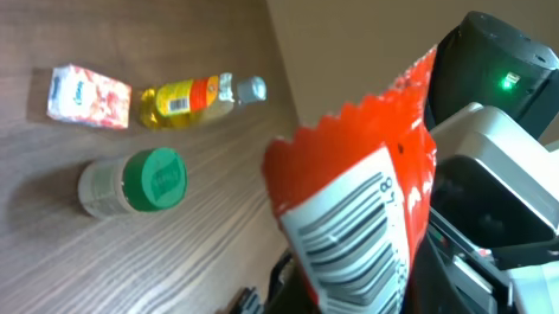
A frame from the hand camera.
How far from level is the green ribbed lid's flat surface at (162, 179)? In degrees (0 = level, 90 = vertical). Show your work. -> Normal (right, down, forward): [0.86, -0.18, -0.48]
Up: [0.88, -0.15, -0.46]
Result: 3 degrees
